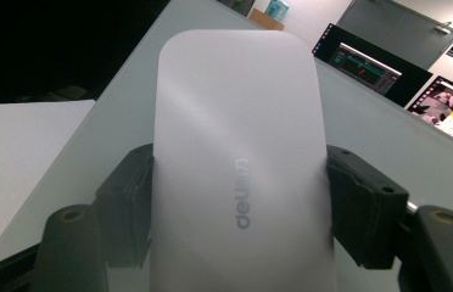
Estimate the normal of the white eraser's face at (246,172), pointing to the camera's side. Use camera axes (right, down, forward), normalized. (0.05, -0.23, -0.97)
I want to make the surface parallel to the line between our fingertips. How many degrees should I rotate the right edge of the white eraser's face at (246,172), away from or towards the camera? 0 degrees.
